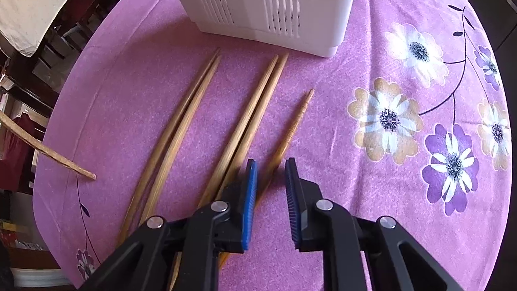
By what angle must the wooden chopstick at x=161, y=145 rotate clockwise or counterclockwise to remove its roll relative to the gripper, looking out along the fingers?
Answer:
turn it 29° CCW
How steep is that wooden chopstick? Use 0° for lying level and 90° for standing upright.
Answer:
0°
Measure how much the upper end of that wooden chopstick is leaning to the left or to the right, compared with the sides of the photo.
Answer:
27° right
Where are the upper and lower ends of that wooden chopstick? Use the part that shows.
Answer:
x=219, y=49 and x=119, y=247
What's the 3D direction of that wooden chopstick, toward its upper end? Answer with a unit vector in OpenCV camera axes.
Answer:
(0.44, -0.89, 0.13)
